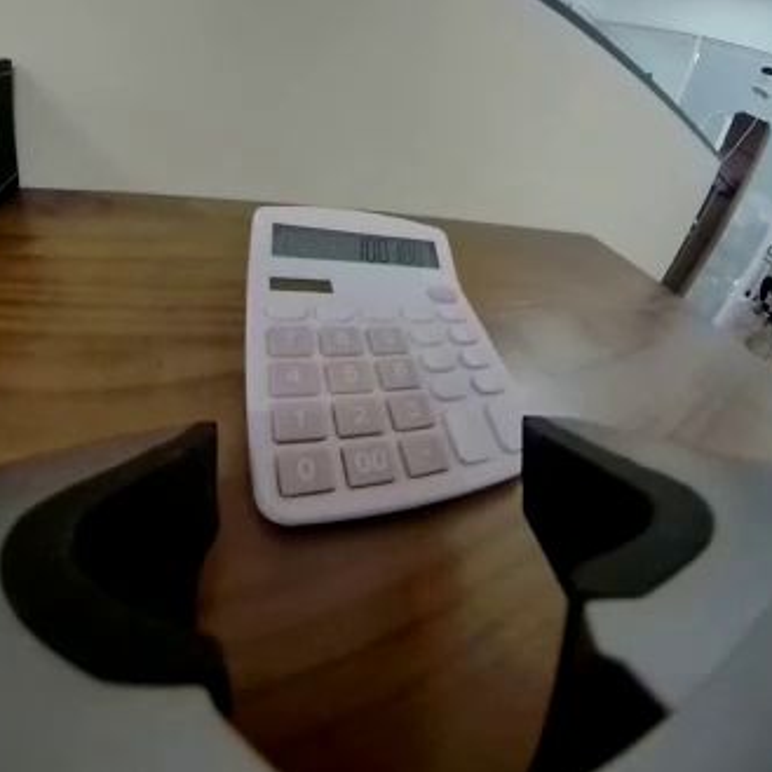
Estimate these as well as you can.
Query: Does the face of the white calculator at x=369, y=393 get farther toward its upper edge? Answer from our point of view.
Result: yes
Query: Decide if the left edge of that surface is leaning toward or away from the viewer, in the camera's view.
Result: toward
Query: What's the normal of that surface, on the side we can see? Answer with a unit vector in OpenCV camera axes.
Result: [0.28, -0.49, -0.83]
